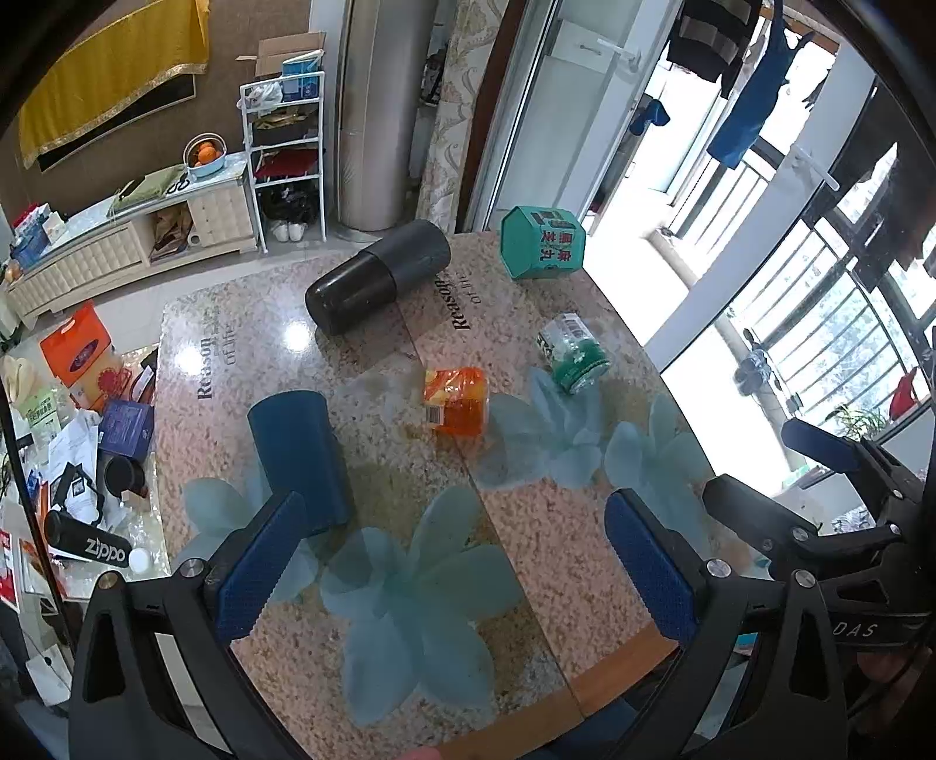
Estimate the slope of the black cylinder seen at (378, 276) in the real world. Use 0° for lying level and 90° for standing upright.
5°
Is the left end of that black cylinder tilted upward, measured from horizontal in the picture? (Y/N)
N
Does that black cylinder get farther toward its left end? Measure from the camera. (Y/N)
N
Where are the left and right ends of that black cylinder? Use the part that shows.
(314, 321) and (444, 235)
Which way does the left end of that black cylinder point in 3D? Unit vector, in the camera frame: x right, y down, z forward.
x=-0.65, y=0.62, z=-0.44
